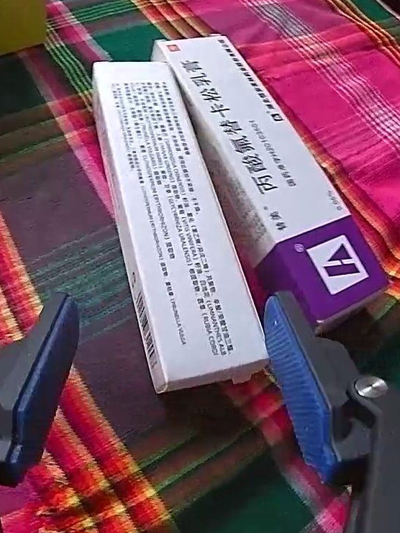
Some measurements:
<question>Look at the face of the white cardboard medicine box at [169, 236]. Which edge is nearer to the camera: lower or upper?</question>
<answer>lower</answer>
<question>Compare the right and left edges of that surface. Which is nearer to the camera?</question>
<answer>left</answer>
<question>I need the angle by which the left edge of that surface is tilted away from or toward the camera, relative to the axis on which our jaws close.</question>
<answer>10 degrees toward</answer>
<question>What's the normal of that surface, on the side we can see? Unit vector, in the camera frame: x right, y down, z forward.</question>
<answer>x=0.23, y=-0.40, z=-0.88</answer>
